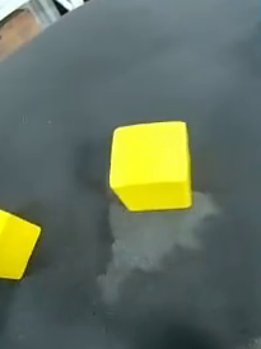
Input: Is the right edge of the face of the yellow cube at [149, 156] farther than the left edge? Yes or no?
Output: No.
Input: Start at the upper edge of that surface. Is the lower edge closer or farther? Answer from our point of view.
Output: Closer.
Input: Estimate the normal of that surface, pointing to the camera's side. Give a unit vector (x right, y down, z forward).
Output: (-0.22, -0.45, -0.87)
